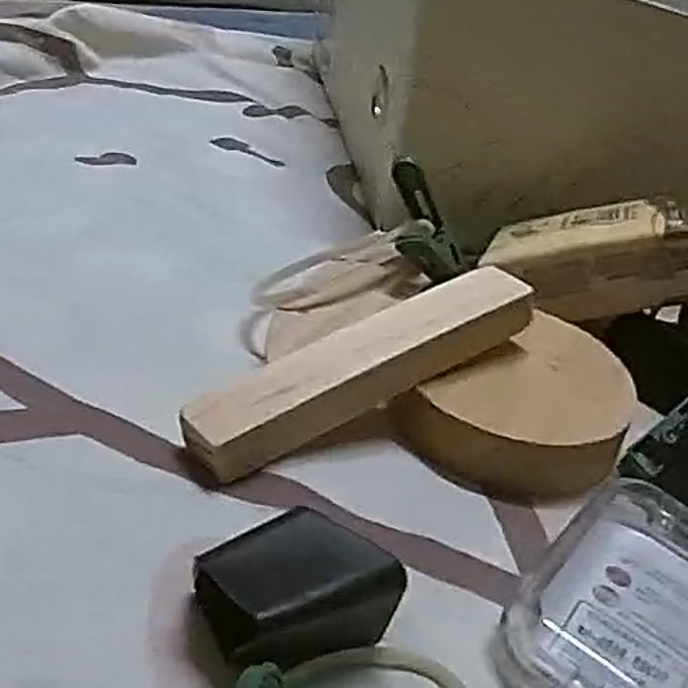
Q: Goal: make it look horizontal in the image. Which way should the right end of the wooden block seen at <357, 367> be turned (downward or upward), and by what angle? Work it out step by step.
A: Ends: right <526, 286>; left <190, 455>
Result: Turn it 27 degrees downward
